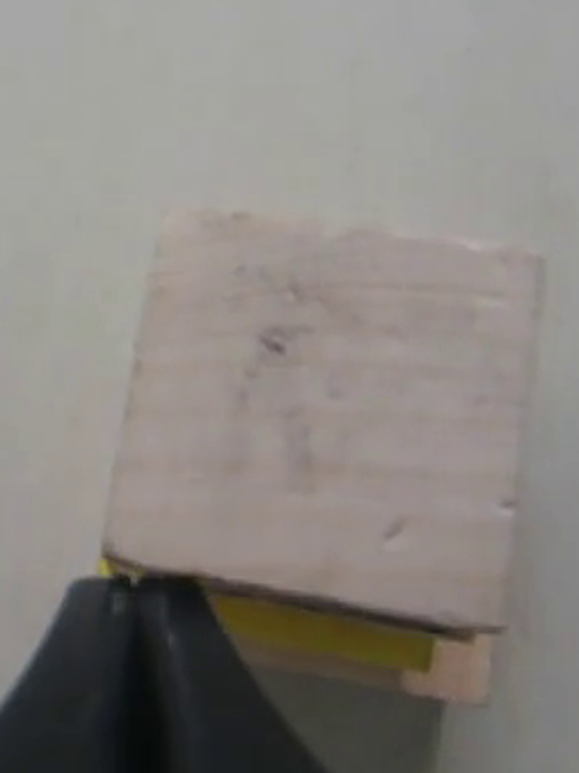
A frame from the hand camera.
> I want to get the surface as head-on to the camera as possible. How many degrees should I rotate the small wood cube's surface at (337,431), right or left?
Turn it left by 2°
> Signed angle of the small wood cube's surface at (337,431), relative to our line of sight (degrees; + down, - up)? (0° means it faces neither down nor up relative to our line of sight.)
-9
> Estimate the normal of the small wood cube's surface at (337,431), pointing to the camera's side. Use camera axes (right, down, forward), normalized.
x=-0.01, y=-0.20, z=-0.98
